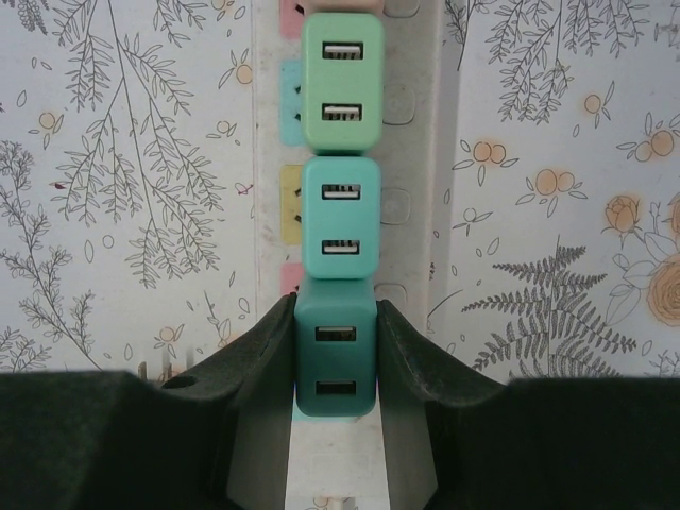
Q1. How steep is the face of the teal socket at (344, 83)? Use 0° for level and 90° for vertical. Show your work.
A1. Normal (right, down, forward): x=0.06, y=0.18, z=-0.98
Up: x=0.03, y=0.18, z=-0.98
Result: 2°.

